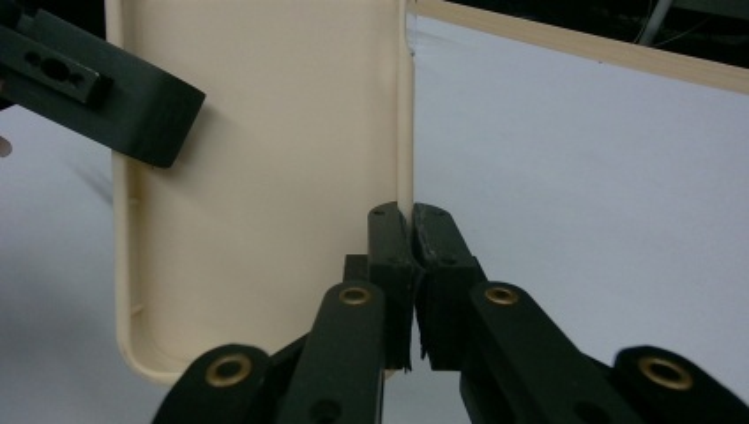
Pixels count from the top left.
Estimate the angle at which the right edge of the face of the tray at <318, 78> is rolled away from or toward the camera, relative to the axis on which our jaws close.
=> 1° toward
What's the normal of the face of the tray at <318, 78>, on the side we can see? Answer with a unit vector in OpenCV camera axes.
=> [-0.01, 0.09, -1.00]
